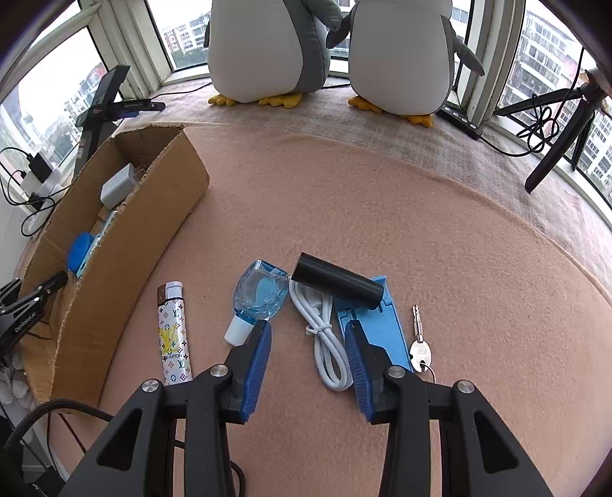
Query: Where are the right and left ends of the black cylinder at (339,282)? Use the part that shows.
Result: (382,299) and (295,265)
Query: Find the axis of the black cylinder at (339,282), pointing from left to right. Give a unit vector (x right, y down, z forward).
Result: x=0.92, y=0.37, z=0.09
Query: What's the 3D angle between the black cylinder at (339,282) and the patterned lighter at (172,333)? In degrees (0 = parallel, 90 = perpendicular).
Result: 62°.
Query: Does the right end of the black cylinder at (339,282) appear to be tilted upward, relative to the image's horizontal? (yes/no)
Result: No.
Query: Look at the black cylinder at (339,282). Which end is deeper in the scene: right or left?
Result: Right.
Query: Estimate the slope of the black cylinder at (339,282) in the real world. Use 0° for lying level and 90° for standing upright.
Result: 19°.
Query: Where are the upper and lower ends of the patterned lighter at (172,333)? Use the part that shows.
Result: (171,281) and (178,384)
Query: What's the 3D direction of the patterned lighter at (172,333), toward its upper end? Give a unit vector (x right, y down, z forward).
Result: x=-0.21, y=-0.85, z=0.47
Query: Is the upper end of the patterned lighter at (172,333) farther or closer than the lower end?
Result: Farther.
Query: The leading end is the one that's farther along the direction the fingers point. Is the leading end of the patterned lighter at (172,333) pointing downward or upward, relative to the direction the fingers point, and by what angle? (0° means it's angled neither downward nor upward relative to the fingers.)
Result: 50° up.
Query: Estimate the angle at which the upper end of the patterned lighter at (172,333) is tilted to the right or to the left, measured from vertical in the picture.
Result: 4° left.
